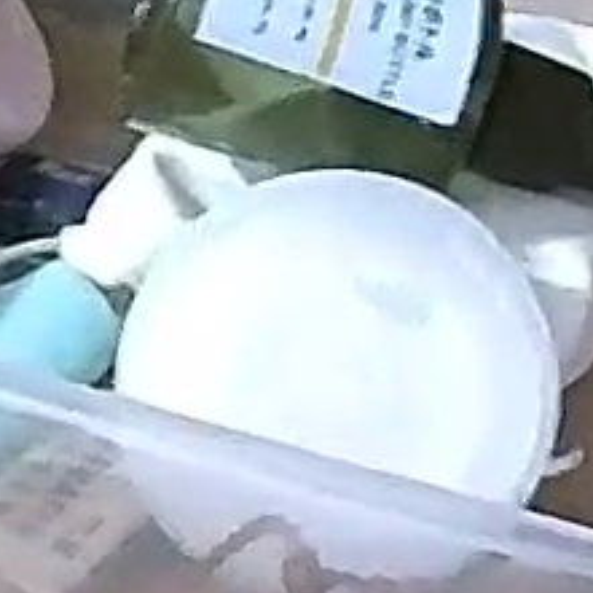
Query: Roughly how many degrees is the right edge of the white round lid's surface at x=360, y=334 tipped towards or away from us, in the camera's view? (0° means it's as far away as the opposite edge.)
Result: 3 degrees towards us
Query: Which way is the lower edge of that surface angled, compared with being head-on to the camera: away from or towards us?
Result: towards us
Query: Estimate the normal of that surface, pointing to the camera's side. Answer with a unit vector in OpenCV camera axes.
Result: x=-0.09, y=-0.18, z=-0.98
